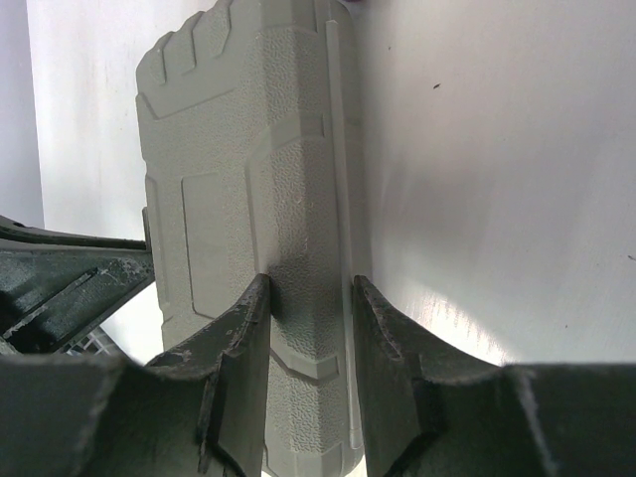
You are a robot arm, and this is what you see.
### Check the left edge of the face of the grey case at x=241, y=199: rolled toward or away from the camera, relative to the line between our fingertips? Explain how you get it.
Normal (right, down, forward): x=-0.68, y=0.13, z=-0.72
Line between the fingertips: x=1.00, y=0.00, z=0.00
Result: away from the camera

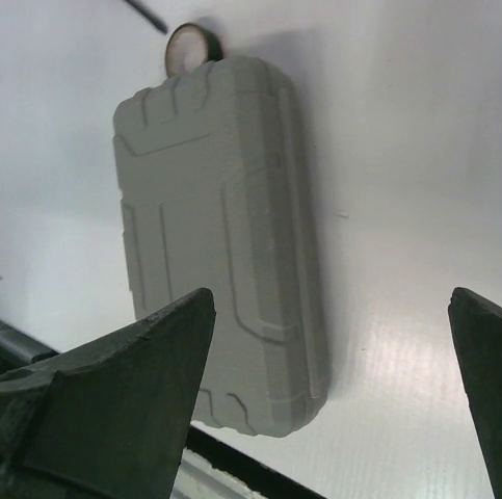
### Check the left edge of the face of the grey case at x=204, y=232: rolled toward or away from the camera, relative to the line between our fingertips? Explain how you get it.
Normal (right, down, forward): x=-0.65, y=0.09, z=-0.75
Line between the fingertips: x=0.98, y=0.00, z=-0.19
Result: away from the camera

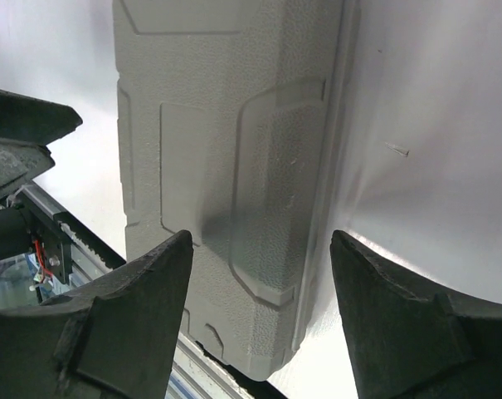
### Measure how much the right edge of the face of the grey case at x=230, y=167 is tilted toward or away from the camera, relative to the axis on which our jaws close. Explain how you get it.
Normal (right, down, forward): x=-0.61, y=0.22, z=-0.76
Line between the fingertips: x=1.00, y=0.00, z=-0.03
Result: toward the camera by 36 deg

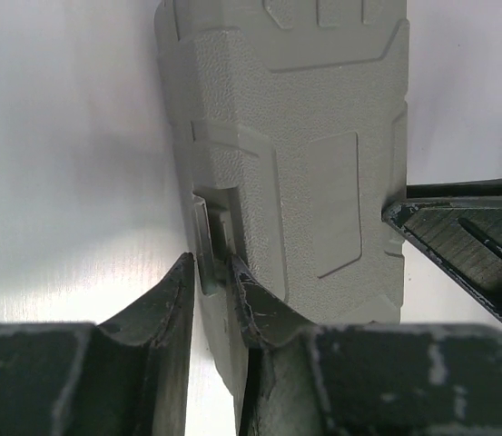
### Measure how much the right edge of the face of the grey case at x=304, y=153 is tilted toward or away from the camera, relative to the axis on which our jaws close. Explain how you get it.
Normal (right, down, forward): x=0.57, y=0.19, z=-0.80
Line between the fingertips: x=0.99, y=-0.01, z=0.10
Result: away from the camera by 29 deg

